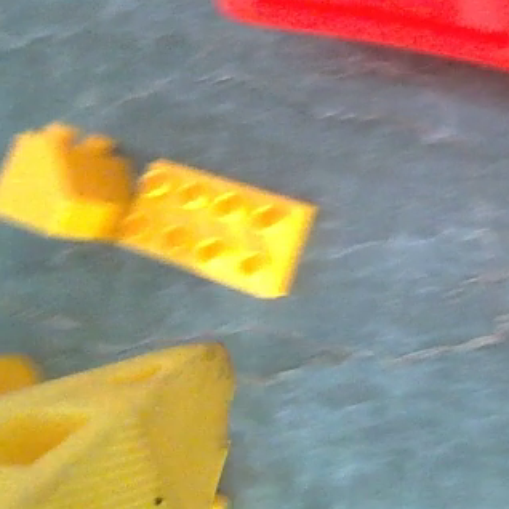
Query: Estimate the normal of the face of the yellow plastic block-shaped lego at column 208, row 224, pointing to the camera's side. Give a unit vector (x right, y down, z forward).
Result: [-0.55, -0.05, -0.83]
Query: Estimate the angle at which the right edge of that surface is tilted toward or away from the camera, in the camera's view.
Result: toward the camera by 37°
